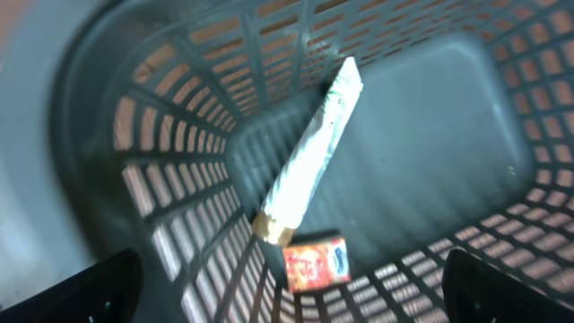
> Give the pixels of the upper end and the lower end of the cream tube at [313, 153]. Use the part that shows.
[361, 62] and [267, 241]
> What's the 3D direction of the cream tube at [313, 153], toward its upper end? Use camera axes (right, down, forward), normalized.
[0.46, -0.89, -0.05]
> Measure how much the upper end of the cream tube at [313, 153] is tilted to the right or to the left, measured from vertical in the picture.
to the right by 28 deg
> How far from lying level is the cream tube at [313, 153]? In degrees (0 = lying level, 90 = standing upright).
4 deg
